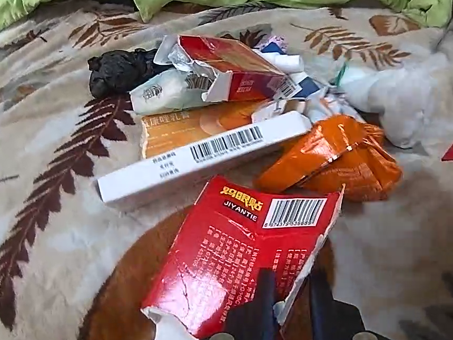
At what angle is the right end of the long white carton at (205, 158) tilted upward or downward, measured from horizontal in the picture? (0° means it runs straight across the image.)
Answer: 22° up
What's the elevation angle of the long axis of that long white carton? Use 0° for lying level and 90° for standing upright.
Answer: 9°
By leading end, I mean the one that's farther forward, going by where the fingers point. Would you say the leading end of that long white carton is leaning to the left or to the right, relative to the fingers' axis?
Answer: Right
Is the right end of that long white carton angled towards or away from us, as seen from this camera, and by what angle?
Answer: 6° away
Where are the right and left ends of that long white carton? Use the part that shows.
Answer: (310, 119) and (103, 202)
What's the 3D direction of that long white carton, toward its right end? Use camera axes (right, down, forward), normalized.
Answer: [0.92, -0.37, 0.13]
